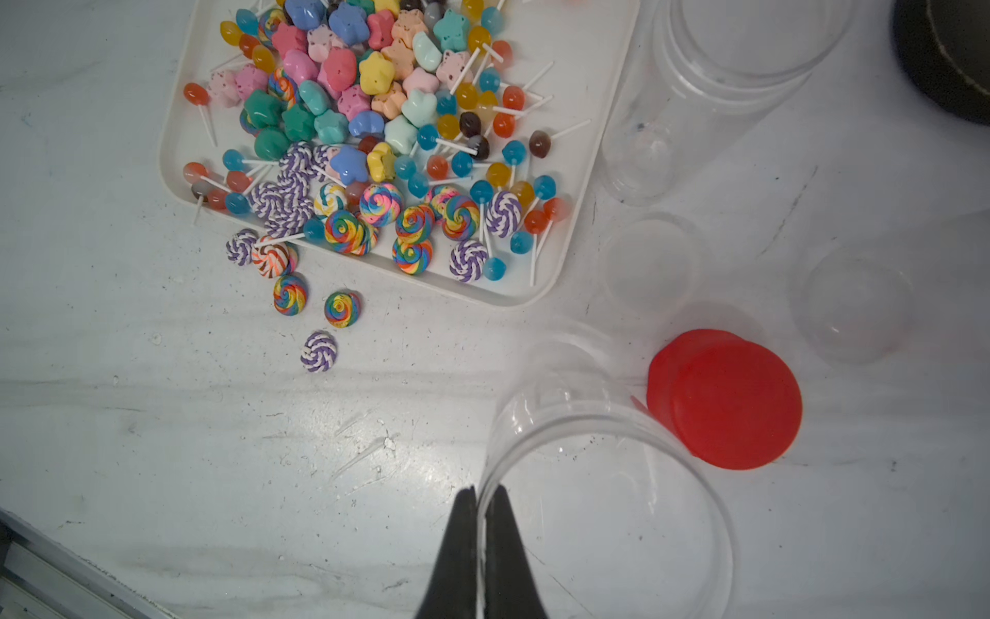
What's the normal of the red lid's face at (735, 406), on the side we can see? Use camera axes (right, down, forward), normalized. x=-0.09, y=0.00, z=-1.00
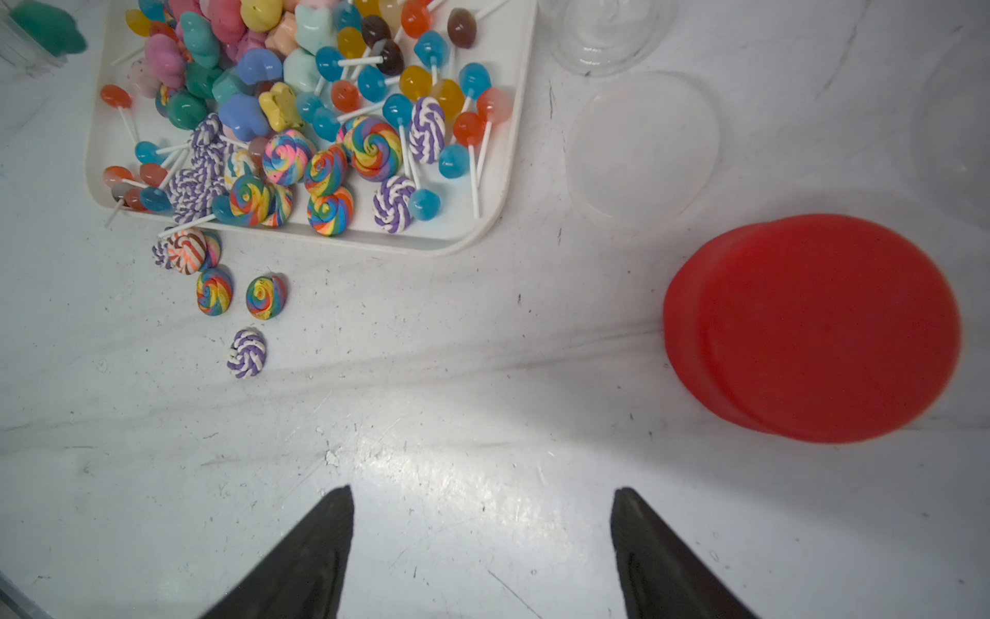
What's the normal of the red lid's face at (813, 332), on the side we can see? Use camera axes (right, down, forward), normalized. x=-0.27, y=-0.02, z=-0.96
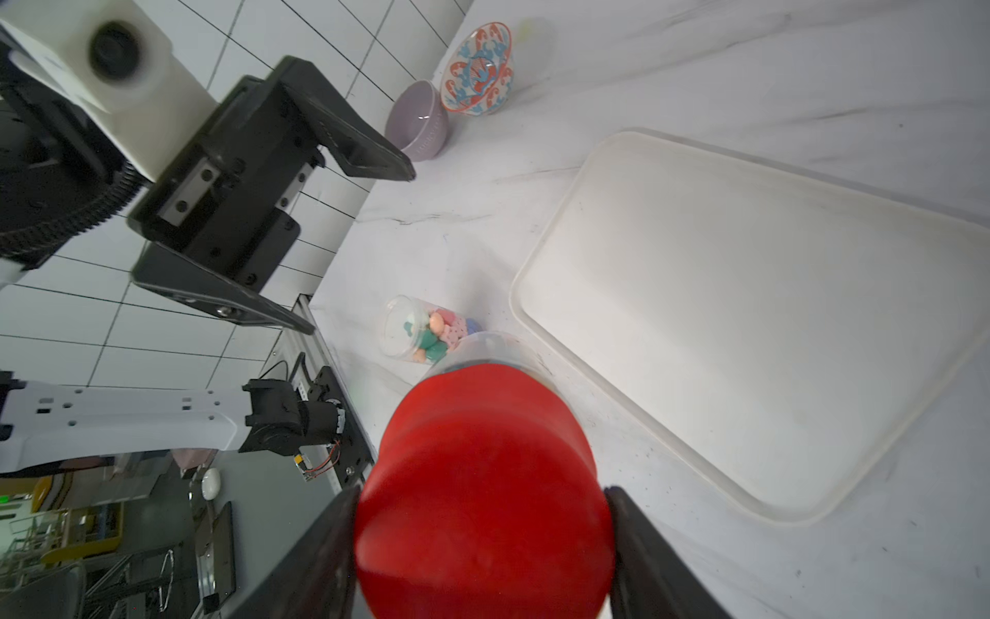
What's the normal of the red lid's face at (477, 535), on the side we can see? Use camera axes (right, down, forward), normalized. x=-0.05, y=-0.15, z=-0.99
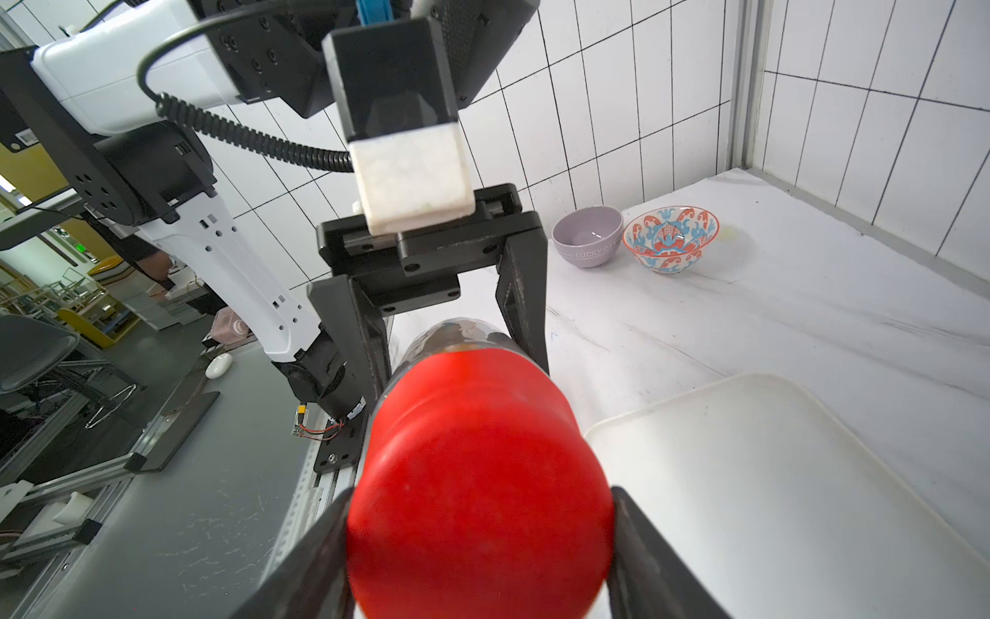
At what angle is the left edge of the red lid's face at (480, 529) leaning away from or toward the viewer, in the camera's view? toward the viewer by 7°
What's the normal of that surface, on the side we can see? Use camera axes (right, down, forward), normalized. x=0.14, y=0.11, z=-0.98
